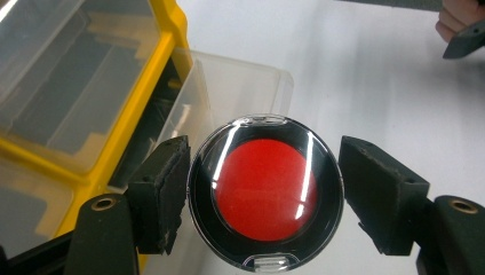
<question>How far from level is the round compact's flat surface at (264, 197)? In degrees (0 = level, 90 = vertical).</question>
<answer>7 deg</answer>
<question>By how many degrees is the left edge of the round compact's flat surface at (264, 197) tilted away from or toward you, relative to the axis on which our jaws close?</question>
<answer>toward by 1 deg</answer>
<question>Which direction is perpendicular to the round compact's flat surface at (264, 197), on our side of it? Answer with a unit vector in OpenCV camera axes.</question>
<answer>(0.01, -0.32, -0.95)</answer>
